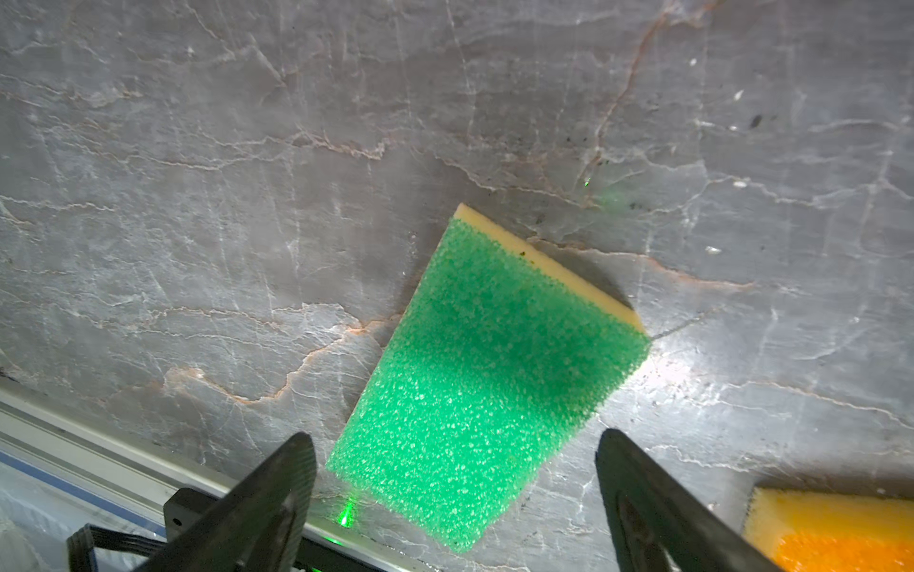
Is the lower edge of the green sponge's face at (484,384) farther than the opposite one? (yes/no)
yes
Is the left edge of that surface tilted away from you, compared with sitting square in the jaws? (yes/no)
yes
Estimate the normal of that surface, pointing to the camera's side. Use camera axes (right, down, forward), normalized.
[-0.18, 0.34, -0.92]
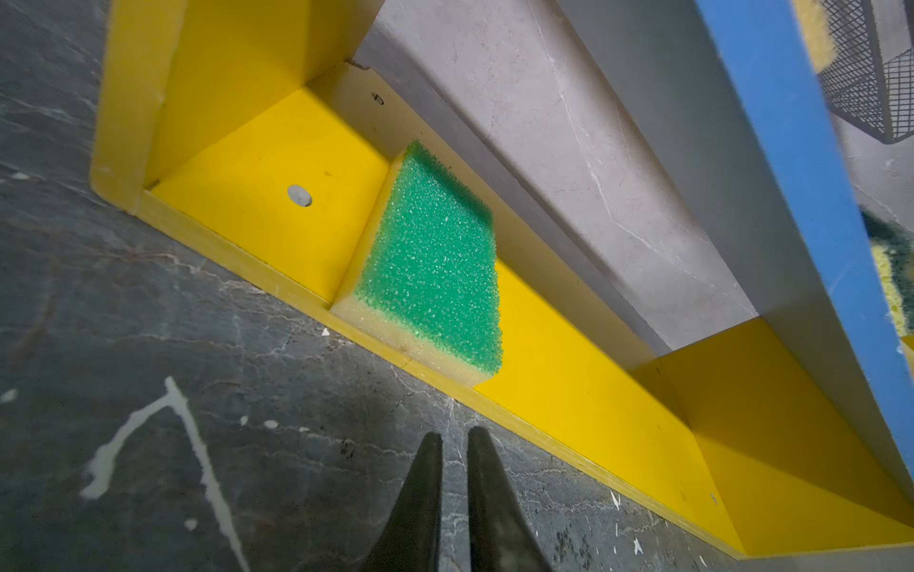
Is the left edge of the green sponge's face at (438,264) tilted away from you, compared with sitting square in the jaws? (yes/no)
no
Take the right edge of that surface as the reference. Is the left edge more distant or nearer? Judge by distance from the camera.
nearer
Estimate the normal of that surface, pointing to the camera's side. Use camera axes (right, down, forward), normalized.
[0.65, -0.48, -0.59]
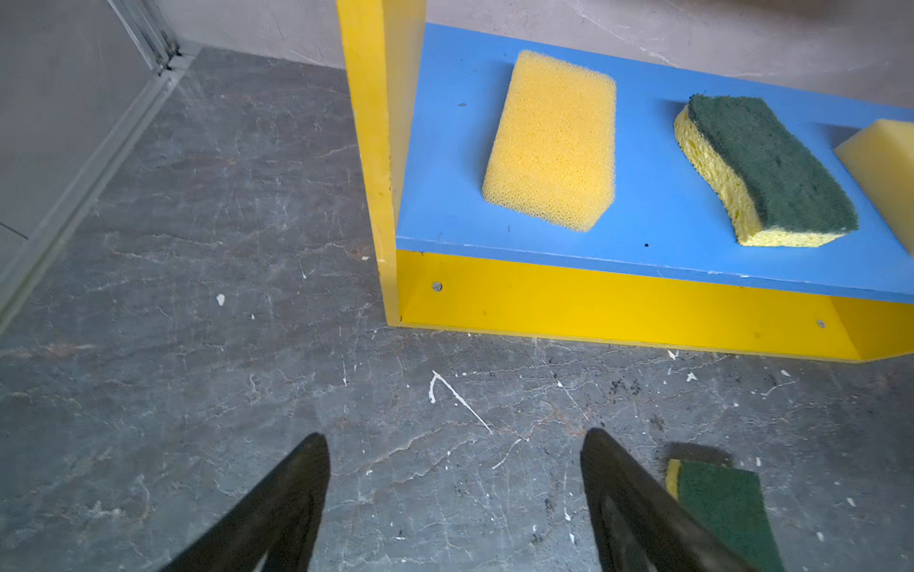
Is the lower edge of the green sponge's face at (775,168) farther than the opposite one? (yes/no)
no
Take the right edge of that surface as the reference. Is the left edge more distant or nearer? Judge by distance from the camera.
nearer
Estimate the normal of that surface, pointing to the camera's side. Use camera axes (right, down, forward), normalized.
[0.11, -0.40, -0.91]
